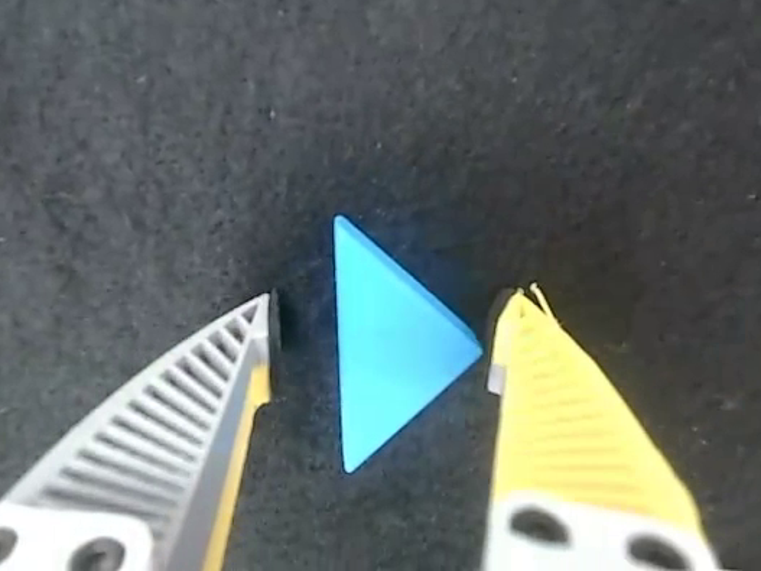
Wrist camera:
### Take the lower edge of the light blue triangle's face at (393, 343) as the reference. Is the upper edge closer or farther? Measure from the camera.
closer

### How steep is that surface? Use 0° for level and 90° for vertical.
4°

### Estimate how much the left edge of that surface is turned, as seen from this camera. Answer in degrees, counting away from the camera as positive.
-8

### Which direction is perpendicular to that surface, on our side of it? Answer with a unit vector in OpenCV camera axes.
[0.12, 0.32, -0.94]

